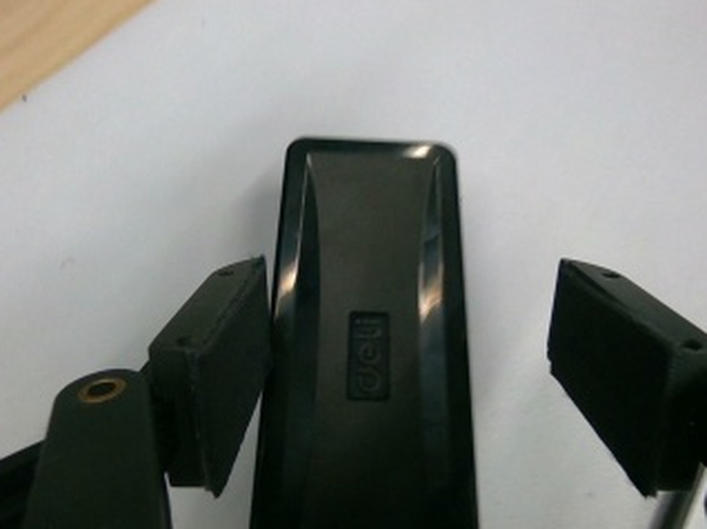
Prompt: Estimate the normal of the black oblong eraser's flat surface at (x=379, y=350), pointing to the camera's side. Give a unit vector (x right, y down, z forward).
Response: [-0.02, -0.33, -0.95]

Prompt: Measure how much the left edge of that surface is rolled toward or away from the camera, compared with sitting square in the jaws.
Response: toward the camera by 1°

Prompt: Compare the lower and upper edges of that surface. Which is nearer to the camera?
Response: the lower edge

